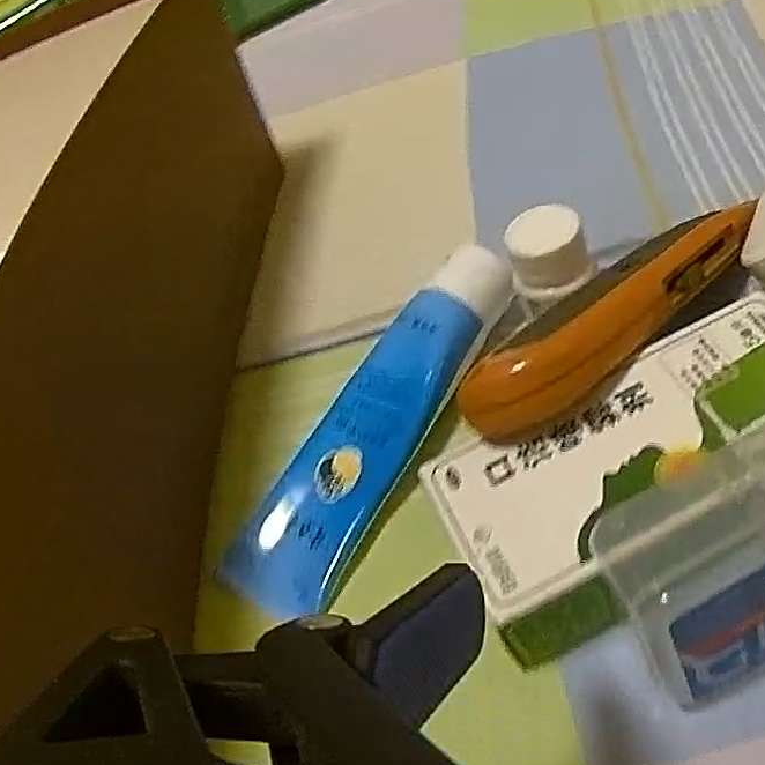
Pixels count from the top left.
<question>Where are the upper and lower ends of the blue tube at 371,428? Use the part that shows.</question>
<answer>492,251 and 260,609</answer>
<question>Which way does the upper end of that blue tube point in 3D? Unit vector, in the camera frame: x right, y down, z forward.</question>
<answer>[0.56, -0.81, 0.19]</answer>
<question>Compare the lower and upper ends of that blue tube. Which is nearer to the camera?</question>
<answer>Lower.</answer>
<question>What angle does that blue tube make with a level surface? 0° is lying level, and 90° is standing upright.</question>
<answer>9°.</answer>
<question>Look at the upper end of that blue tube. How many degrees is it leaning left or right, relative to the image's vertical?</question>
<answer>33° right.</answer>
